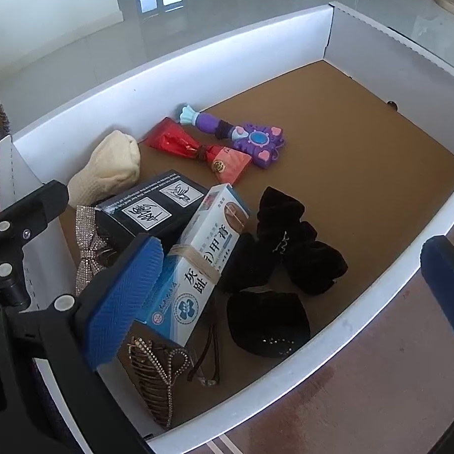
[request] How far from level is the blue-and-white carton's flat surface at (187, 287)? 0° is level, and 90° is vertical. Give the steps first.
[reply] Normal (right, down, forward): x=0.75, y=-0.12, z=-0.65
Up: x=-0.08, y=-0.41, z=-0.91
Result: 55°
